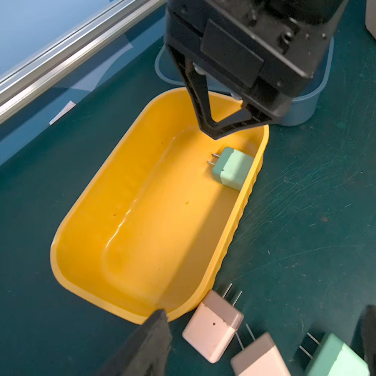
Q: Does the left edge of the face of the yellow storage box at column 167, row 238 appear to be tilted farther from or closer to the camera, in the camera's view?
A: farther from the camera
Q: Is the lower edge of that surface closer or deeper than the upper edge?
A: closer
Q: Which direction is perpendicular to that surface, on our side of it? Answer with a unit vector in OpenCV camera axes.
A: [-0.28, -0.41, -0.87]
